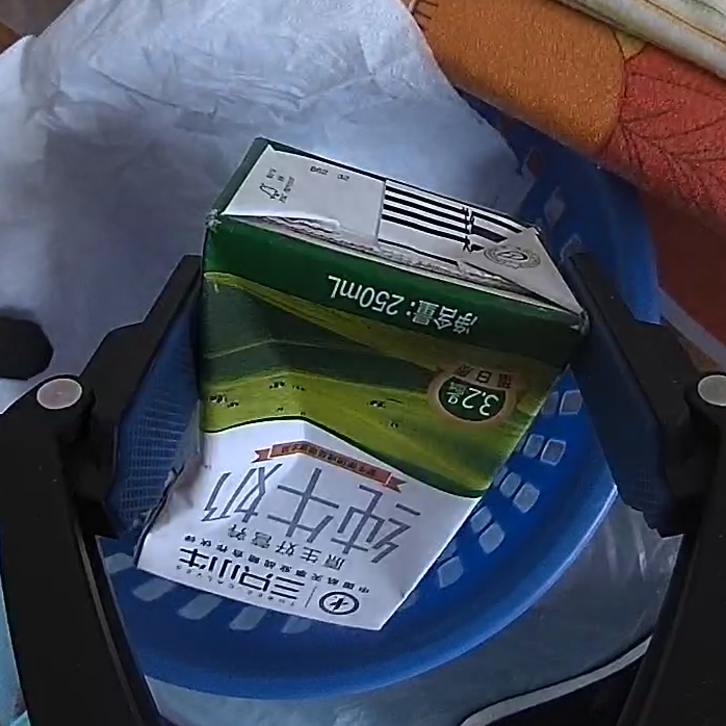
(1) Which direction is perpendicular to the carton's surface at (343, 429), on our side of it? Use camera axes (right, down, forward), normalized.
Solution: x=-0.04, y=0.52, z=-0.85
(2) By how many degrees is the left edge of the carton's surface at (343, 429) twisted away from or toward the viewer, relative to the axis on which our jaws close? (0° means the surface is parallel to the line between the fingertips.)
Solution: 0 degrees
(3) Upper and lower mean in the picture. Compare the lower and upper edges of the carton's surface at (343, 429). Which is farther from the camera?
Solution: lower
